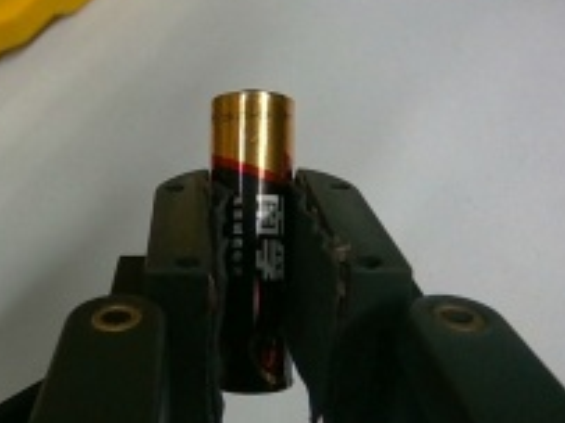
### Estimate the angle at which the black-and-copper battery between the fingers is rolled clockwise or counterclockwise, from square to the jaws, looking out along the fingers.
1° counterclockwise

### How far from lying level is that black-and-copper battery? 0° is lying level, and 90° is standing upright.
22°

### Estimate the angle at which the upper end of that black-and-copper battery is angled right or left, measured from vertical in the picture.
0°

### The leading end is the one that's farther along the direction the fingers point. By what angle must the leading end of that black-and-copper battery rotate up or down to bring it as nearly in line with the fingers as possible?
Turn it 73° down

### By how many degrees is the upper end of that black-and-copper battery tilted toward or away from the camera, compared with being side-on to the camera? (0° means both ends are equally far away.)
6° toward

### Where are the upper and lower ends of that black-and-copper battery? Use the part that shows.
<254, 90> and <255, 391>

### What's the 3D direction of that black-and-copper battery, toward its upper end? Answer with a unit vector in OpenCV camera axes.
x=0.00, y=-1.00, z=-0.05

